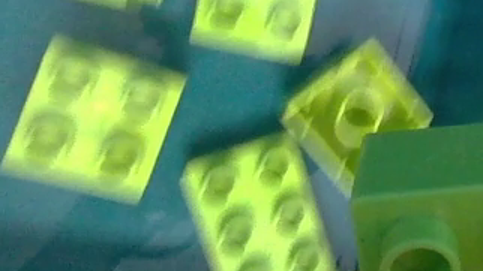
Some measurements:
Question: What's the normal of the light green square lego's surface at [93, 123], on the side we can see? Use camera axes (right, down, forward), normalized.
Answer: (0.02, 0.15, -0.99)

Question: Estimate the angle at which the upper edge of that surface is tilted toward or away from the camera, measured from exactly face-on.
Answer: toward by 8 degrees

